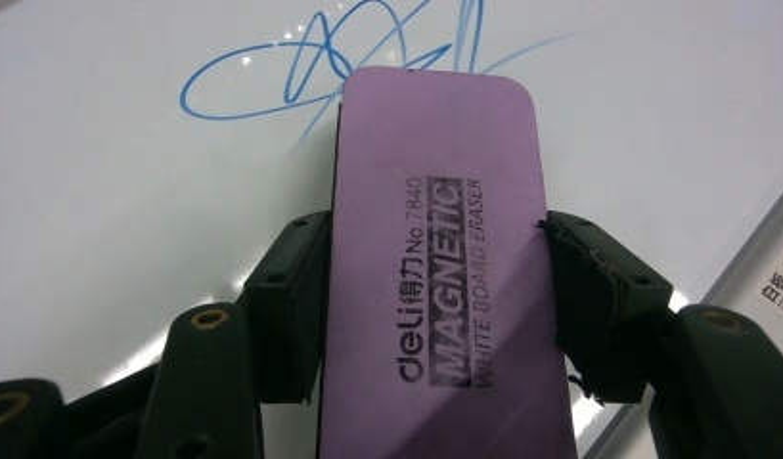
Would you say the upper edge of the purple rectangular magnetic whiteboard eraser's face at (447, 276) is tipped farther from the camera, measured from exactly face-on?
Yes
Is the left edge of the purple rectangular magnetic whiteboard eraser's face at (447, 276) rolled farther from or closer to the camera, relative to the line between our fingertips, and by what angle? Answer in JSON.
{"direction": "closer", "degrees": 5}
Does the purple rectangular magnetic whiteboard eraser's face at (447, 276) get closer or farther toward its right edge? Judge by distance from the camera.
Farther
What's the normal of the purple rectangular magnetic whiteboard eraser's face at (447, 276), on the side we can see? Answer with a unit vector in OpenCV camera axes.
x=0.07, y=-0.34, z=-0.94
